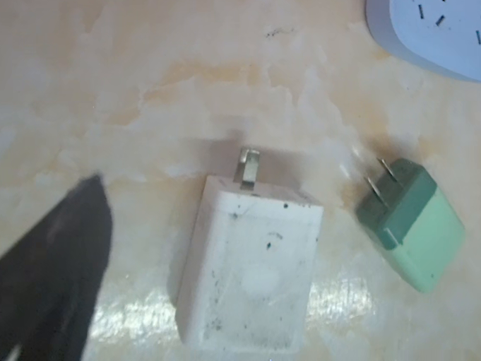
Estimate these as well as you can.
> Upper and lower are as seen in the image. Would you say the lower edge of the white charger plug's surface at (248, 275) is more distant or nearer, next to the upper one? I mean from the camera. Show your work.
Normal (right, down, forward): x=0.26, y=0.23, z=-0.94
Result: More distant
